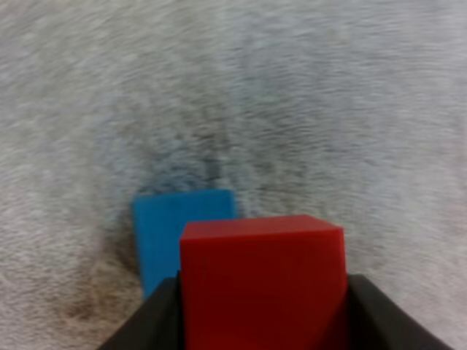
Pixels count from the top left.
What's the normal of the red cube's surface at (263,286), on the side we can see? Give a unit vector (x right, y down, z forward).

[0.06, 0.00, -1.00]

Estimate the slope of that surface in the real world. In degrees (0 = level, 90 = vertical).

12°

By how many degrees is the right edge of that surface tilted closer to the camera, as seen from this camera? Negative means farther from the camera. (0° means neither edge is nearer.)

-7

